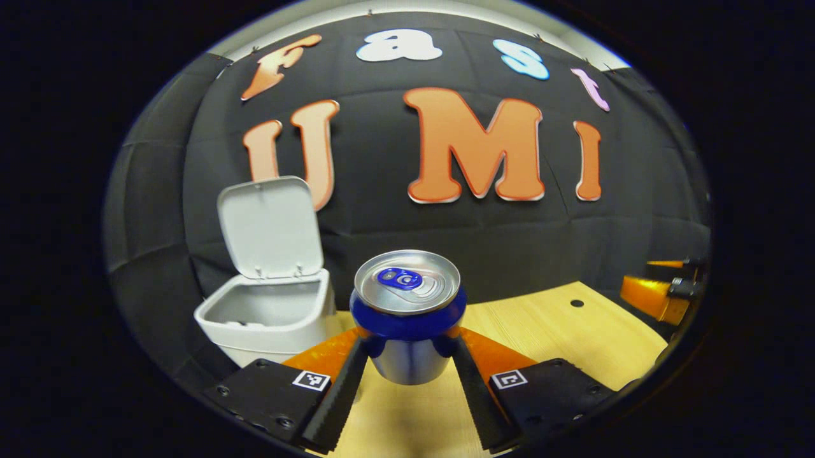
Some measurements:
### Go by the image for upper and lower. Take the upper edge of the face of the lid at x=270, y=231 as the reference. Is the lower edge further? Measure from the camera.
Yes.

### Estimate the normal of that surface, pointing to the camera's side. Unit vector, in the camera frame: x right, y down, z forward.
x=0.26, y=0.22, z=-0.94

